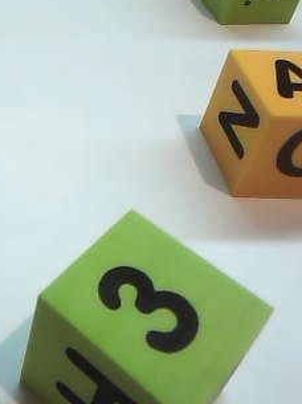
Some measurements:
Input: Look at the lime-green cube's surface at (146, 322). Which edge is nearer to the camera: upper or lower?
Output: lower
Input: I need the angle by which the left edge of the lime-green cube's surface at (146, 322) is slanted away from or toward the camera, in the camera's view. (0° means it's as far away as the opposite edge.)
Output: toward by 18 degrees
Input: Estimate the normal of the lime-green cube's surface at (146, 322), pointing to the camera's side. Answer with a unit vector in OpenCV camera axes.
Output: [0.25, -0.67, -0.70]
